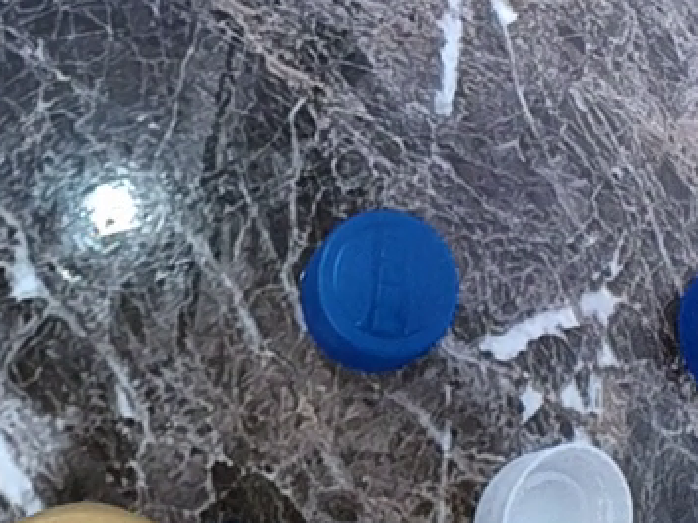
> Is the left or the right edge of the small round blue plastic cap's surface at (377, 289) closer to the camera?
The left edge
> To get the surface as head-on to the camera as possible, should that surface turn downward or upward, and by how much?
Turn it 16° downward
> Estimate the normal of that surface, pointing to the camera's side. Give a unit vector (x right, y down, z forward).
(0.22, -0.30, -0.93)
